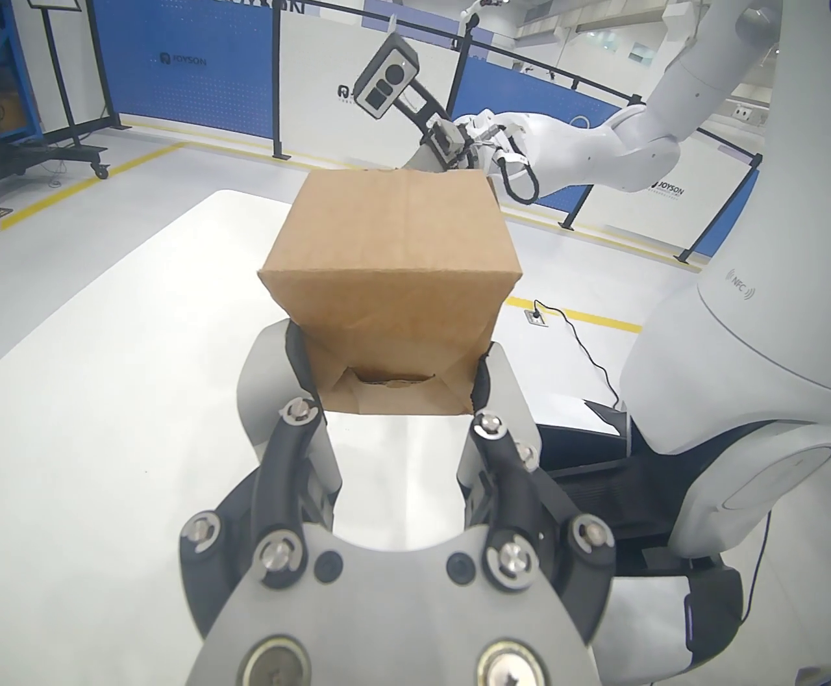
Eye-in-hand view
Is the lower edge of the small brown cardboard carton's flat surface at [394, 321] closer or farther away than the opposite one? Farther away
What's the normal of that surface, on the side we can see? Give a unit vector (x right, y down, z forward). [-0.01, 0.76, -0.65]
